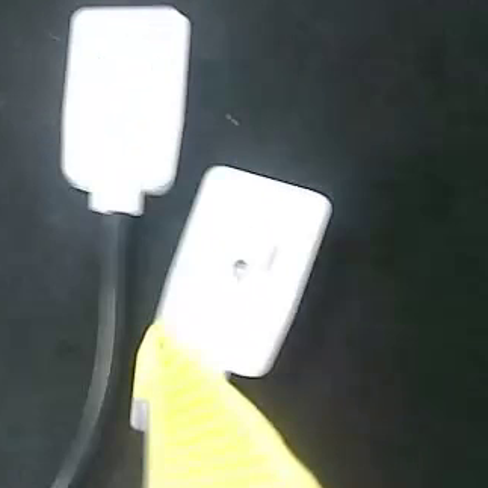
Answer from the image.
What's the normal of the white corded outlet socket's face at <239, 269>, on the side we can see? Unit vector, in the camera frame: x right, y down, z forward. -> x=0.12, y=-0.15, z=-0.98
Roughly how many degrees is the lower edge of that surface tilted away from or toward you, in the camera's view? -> Toward me by 6 deg.
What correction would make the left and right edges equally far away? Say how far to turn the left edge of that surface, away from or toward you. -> Turn it away from me by 6 deg.
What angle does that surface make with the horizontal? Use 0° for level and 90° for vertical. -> 3 deg.
